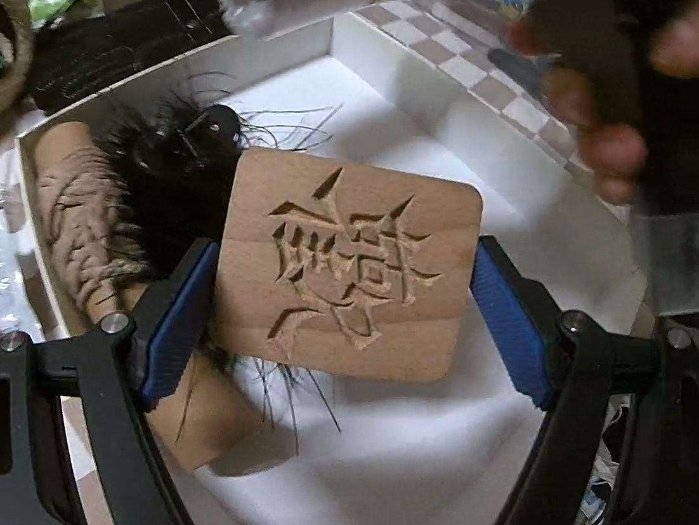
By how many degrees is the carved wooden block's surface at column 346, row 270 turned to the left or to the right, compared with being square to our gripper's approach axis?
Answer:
1 degree left
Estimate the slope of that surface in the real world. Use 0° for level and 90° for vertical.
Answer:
28 degrees
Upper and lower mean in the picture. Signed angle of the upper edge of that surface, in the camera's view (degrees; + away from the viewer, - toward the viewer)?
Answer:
-4
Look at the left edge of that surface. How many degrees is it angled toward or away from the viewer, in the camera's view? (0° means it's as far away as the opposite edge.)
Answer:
1 degree toward
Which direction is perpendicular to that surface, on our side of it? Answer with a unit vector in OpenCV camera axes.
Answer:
x=0.02, y=0.05, z=-1.00
